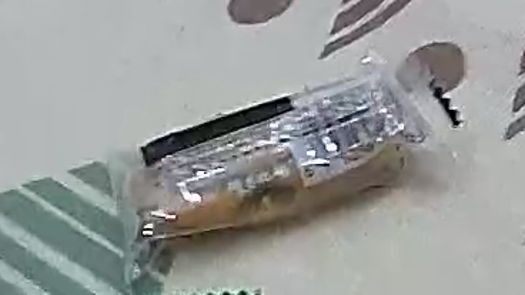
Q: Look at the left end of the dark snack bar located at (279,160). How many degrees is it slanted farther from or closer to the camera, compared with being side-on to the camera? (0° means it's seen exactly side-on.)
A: closer by 11 degrees
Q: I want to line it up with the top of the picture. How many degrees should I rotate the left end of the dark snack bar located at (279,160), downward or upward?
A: turn it up by 20 degrees
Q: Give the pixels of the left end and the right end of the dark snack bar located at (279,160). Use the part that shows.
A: (109,223) and (448,99)
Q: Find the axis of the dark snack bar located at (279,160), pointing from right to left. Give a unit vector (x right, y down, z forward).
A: x=-0.93, y=0.34, z=-0.17
